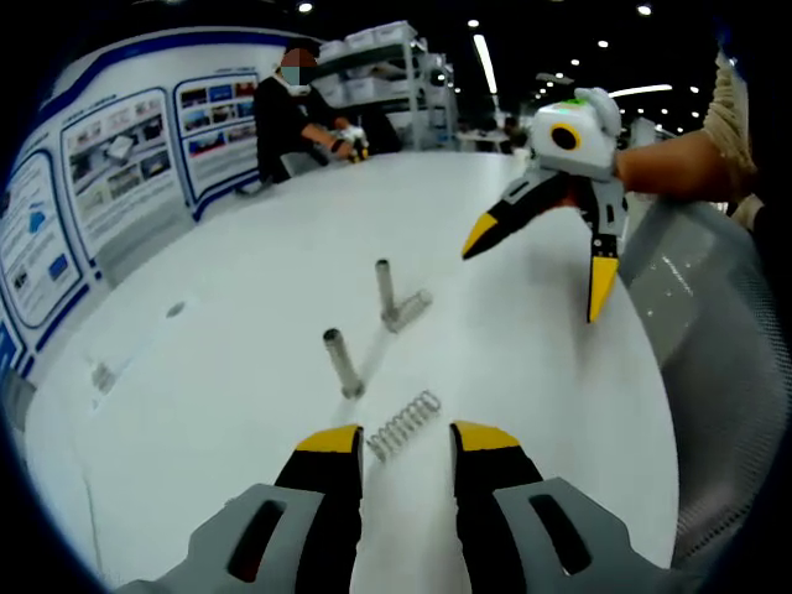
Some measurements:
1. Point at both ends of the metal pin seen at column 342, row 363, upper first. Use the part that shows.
column 329, row 329 and column 356, row 397
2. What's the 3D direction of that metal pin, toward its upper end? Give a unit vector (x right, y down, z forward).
(-0.11, -0.80, -0.59)
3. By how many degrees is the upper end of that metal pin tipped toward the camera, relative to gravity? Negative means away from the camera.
-1
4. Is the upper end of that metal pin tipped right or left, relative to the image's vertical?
left
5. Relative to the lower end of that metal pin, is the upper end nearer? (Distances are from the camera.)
yes
